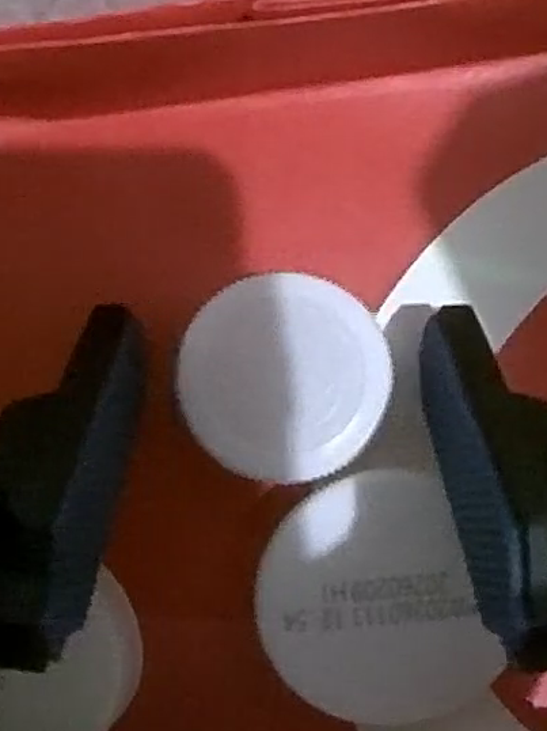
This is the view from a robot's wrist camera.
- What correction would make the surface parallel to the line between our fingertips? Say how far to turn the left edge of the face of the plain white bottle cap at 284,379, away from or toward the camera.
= Turn it 3° toward the camera
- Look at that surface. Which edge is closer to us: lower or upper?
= The lower edge
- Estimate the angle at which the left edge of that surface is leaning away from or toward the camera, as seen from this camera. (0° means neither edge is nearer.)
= 1° away from the camera
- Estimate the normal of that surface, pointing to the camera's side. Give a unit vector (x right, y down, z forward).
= [-0.04, -0.23, -0.97]
